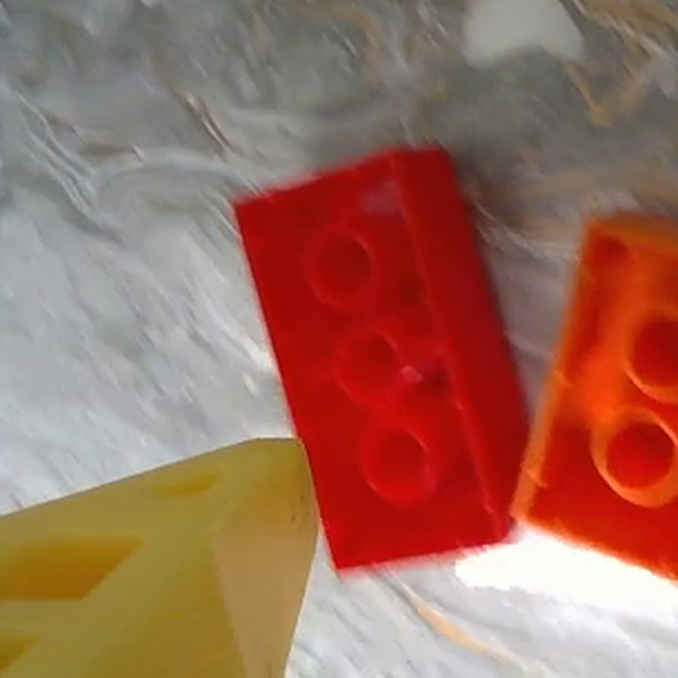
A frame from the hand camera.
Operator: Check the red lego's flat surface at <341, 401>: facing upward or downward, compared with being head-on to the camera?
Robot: down
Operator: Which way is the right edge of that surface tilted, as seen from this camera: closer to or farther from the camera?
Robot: closer
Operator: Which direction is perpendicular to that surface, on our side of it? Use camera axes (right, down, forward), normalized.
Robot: [-0.52, 0.24, -0.82]
